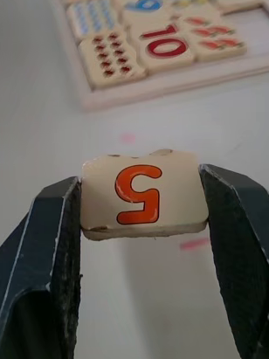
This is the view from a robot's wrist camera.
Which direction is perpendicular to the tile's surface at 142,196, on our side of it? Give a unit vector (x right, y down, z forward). (-0.03, -0.45, -0.89)
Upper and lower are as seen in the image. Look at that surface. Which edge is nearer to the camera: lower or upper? lower
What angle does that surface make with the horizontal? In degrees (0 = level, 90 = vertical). 3°
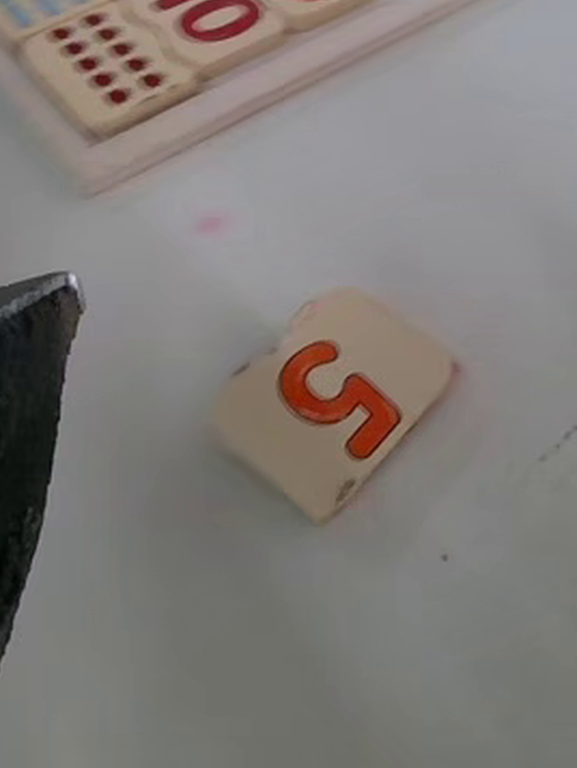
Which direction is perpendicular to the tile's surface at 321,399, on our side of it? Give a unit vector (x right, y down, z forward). (0.01, -0.46, -0.89)
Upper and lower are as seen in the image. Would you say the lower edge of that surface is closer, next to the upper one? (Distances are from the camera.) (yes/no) yes
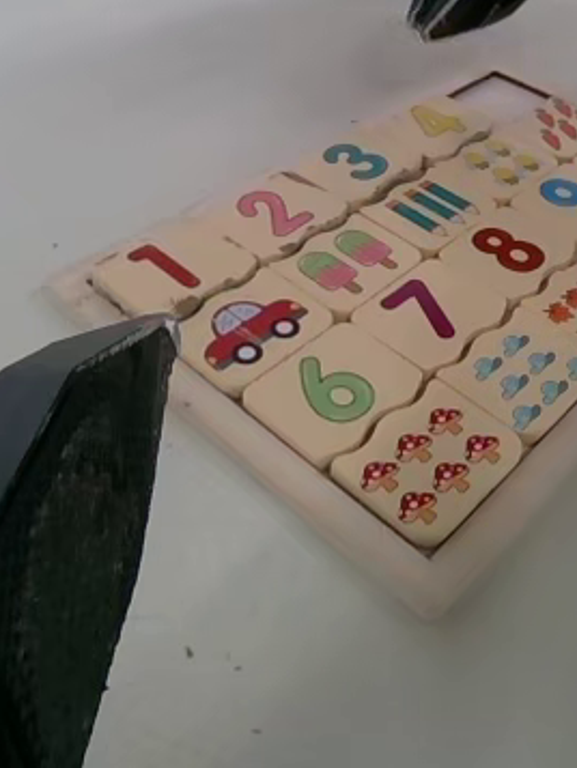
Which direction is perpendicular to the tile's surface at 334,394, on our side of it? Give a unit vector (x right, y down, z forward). (0.02, -0.66, -0.75)
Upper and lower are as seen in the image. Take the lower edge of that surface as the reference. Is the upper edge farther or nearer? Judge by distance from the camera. farther
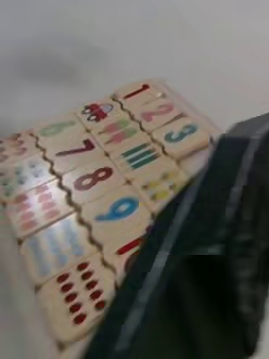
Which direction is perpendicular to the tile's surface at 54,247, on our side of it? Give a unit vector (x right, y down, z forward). (-0.33, -0.71, -0.62)
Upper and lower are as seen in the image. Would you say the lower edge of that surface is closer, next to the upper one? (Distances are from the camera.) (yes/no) yes
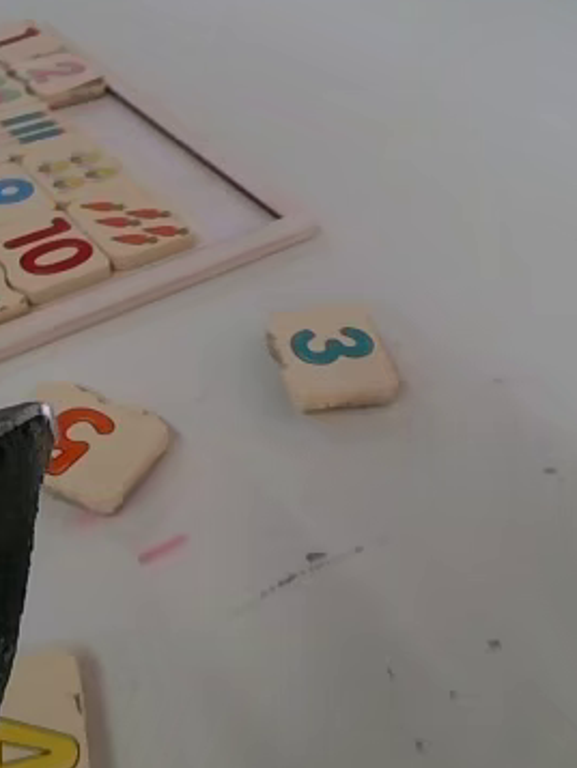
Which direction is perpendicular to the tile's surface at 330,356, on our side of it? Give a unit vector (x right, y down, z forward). (0.02, -0.75, -0.66)
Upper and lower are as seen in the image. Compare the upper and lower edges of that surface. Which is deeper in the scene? upper
